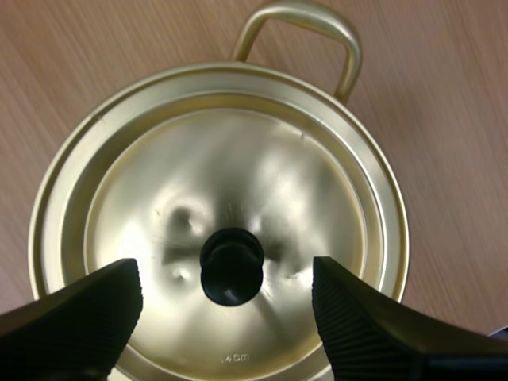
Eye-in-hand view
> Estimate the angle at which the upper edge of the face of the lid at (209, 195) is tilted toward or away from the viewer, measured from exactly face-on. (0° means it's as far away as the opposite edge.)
Toward the viewer by 2°
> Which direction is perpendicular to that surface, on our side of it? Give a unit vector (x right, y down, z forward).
[0.01, 0.03, -1.00]
